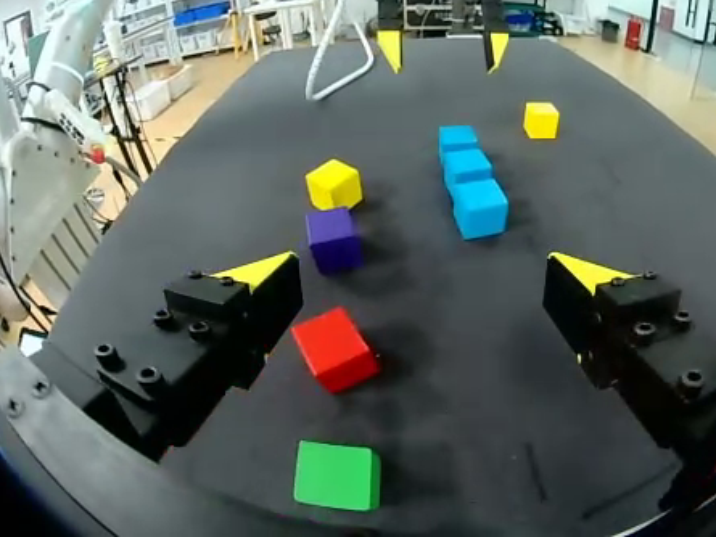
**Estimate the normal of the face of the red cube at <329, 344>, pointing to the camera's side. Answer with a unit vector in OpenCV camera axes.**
[-0.15, -0.61, -0.78]

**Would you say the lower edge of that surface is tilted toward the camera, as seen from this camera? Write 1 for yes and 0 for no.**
1

